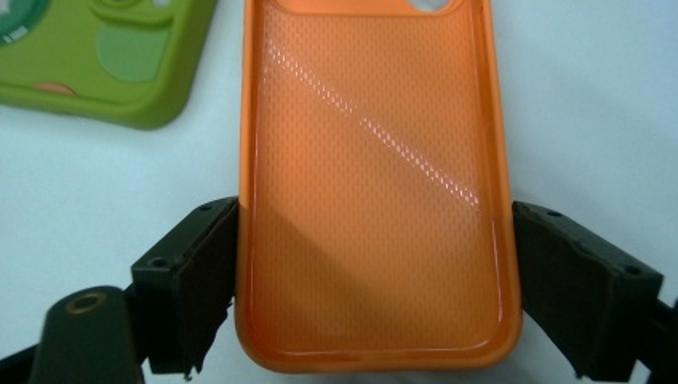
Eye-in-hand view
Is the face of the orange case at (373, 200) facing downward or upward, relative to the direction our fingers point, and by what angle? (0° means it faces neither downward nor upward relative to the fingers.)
upward by 31°
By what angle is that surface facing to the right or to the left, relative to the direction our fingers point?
to the right by 1°
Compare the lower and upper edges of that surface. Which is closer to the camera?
the lower edge
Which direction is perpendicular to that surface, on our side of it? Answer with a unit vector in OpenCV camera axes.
(0.02, -0.22, -0.97)
